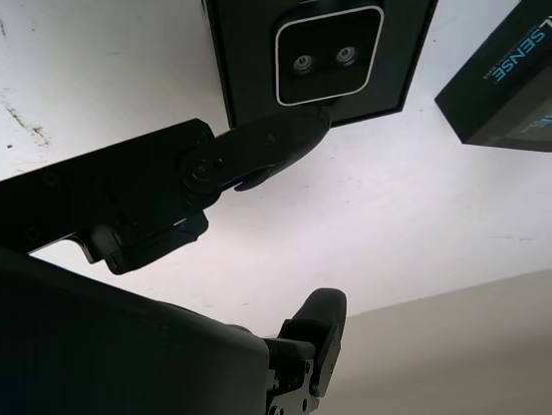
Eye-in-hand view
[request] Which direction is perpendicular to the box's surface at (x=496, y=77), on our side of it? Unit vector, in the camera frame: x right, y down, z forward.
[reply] (-0.84, 0.04, -0.54)
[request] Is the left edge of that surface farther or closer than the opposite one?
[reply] Farther.
